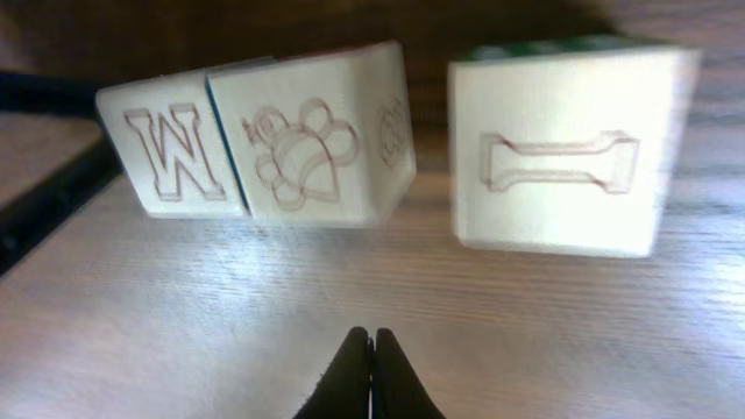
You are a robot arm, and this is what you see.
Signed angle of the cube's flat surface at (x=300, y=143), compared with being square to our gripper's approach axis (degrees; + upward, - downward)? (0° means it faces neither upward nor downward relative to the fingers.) -2
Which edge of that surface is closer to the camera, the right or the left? the right edge
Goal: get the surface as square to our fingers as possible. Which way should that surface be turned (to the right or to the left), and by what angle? turn it to the right by 17 deg
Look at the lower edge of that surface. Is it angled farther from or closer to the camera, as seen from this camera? farther from the camera
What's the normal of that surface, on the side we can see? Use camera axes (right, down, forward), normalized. [-0.30, 0.43, -0.85]
